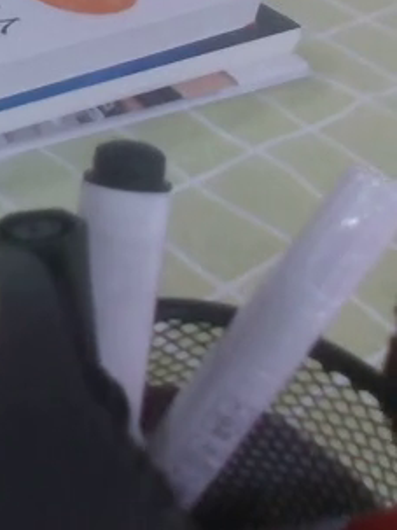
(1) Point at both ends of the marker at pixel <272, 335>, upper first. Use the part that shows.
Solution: <388, 179> and <159, 486>
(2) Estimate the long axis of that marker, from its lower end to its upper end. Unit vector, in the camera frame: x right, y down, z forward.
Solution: x=0.56, y=-0.82, z=-0.14
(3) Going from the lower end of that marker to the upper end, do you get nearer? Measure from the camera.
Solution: yes
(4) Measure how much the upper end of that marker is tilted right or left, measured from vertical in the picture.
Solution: 37 degrees right
